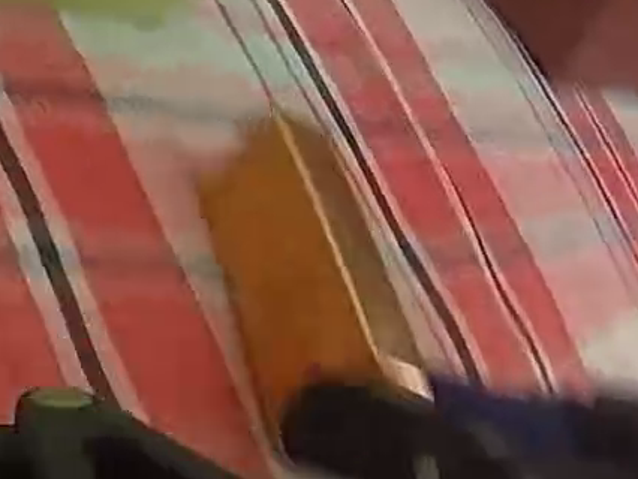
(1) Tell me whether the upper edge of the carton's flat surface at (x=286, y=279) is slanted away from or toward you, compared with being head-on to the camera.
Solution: away
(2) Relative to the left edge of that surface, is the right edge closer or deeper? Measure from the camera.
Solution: closer
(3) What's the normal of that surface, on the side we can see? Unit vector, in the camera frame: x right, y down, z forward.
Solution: [-0.59, -0.34, -0.73]
